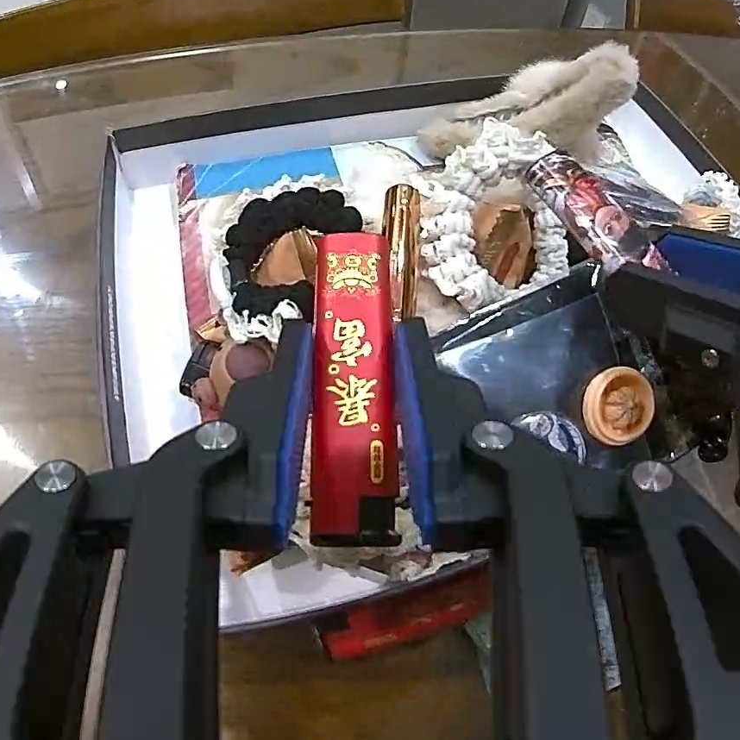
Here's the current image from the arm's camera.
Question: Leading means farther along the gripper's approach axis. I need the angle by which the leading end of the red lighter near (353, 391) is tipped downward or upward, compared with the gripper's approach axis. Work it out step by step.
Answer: Ends: upper (353, 233); lower (354, 546)
Axis, lower to upper (right, down, forward): [-0.02, -0.95, 0.32]
Fingers: [-0.04, -0.56, 0.83]
Result: Up by 37°.

